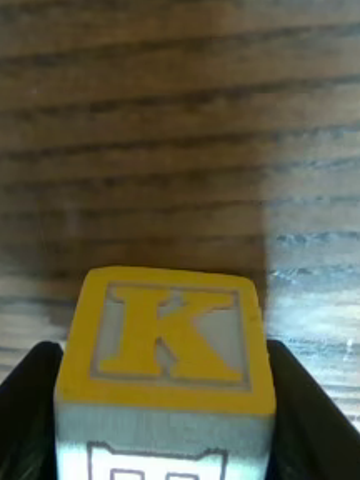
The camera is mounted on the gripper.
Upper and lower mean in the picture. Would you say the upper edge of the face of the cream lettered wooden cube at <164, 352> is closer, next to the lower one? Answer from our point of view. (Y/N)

N

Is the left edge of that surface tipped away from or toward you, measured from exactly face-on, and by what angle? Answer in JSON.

{"direction": "toward", "degrees": 1}

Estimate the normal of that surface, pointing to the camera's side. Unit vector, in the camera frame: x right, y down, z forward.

(0.03, -0.77, -0.64)

